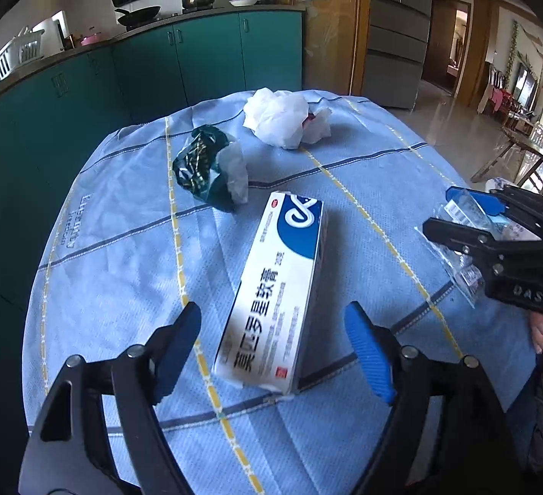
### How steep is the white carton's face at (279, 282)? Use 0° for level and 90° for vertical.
2°.

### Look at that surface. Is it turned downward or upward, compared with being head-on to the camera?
Up.

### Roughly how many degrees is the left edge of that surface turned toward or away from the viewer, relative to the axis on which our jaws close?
2° away.

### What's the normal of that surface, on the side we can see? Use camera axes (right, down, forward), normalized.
(-0.02, -0.59, -0.81)

